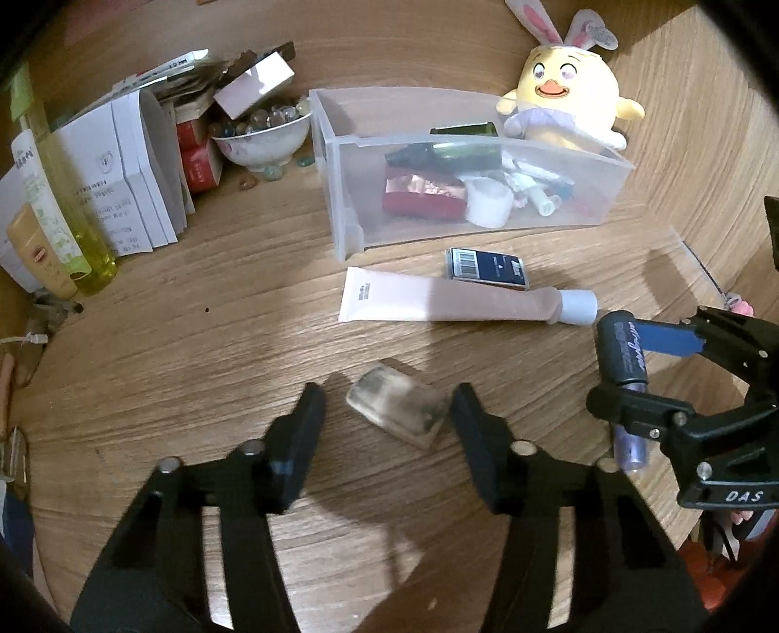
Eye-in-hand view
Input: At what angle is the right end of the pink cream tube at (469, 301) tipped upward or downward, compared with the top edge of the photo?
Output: Down by 3 degrees.
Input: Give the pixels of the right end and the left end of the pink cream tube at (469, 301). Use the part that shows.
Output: (597, 309) and (339, 296)
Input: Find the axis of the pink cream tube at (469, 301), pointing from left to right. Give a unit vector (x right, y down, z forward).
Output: [0.99, 0.05, -0.12]
